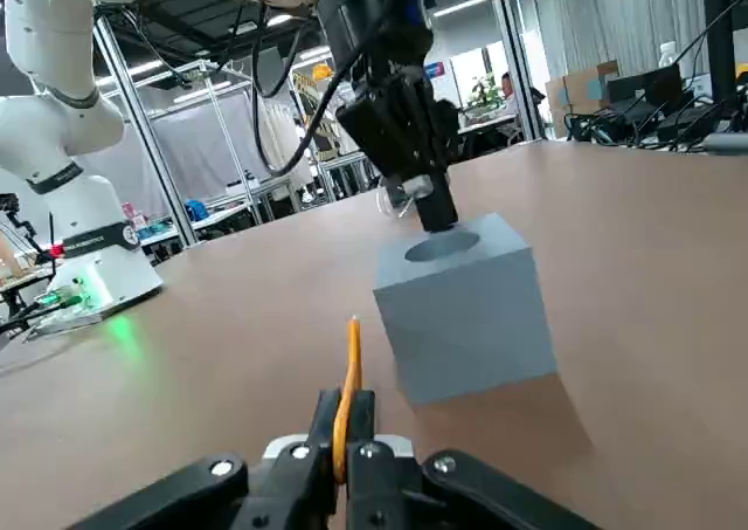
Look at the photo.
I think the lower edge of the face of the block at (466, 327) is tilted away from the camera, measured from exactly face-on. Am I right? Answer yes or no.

yes

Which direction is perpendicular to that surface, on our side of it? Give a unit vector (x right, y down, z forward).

(-0.03, 0.35, -0.94)

